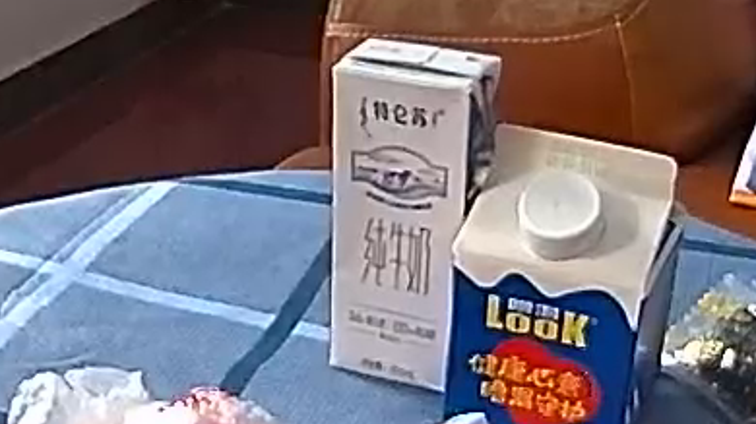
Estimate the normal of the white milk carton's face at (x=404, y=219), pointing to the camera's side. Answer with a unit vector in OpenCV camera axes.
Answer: [-0.39, 0.39, -0.84]
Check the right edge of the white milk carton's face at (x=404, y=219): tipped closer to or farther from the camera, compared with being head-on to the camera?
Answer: Closer to the camera
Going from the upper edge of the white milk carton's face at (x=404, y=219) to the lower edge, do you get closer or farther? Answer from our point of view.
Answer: Farther
